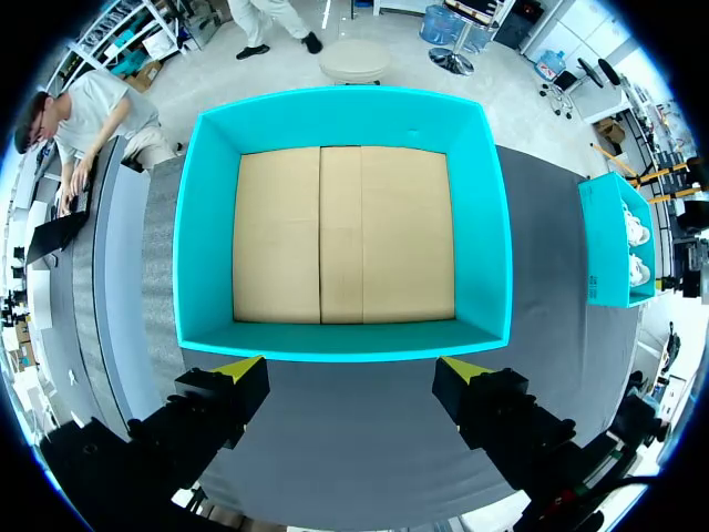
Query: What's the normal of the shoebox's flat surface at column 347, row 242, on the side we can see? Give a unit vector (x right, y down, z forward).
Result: [0.02, -0.03, -1.00]
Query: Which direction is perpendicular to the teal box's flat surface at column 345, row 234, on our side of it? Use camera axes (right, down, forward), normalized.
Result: [0.02, -0.03, -1.00]
